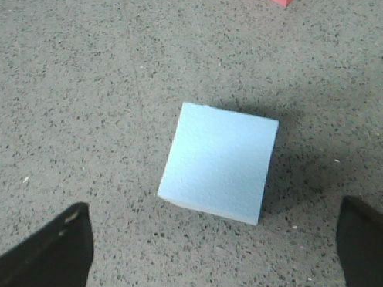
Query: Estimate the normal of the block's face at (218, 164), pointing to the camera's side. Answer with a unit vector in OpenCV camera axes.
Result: [-0.14, -0.28, -0.95]
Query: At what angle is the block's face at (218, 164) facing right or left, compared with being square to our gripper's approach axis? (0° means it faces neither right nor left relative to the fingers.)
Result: Left by 5°.
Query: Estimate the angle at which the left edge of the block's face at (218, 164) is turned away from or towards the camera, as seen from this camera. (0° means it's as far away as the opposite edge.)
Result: Away from the camera by 4°.
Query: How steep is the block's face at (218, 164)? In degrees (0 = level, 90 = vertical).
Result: 1°.
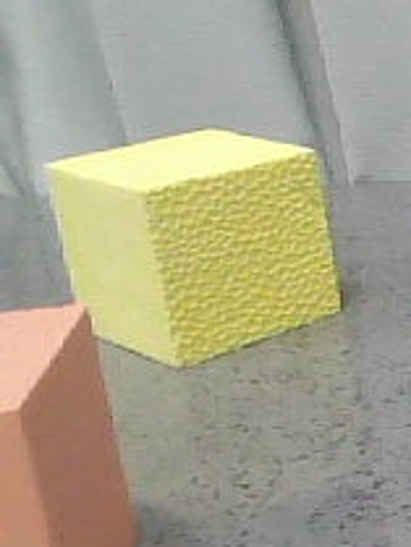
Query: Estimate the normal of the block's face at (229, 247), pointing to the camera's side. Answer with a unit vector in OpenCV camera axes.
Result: [0.49, 0.18, -0.85]
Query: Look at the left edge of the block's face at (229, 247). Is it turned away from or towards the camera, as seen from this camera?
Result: Towards the camera.
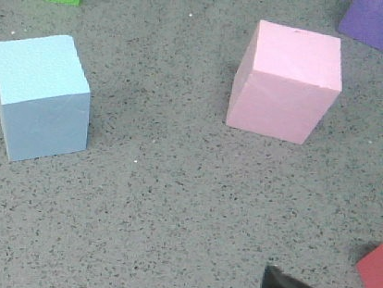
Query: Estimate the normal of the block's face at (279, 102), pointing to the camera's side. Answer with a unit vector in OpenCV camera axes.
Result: [-0.17, 0.72, -0.67]
